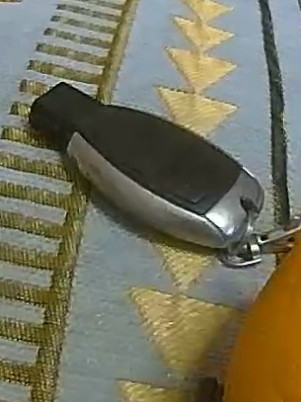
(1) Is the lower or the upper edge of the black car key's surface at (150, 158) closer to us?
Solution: the lower edge
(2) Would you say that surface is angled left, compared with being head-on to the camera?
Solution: nope
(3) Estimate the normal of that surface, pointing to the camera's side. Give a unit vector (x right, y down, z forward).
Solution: (0.13, -0.67, -0.73)
